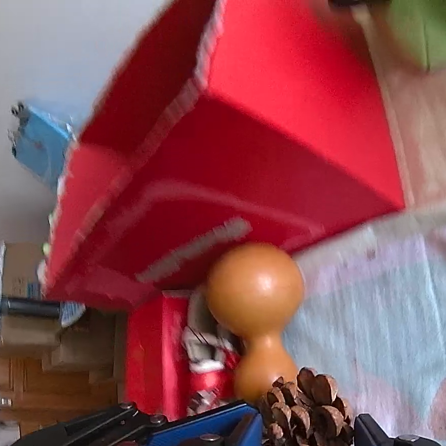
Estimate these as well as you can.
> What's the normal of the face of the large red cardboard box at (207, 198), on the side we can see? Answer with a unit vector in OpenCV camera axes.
x=-0.01, y=0.88, z=-0.47
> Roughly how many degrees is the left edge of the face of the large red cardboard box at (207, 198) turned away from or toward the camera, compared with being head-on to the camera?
away from the camera by 3 deg
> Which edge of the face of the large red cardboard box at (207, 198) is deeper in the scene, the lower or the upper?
the lower edge
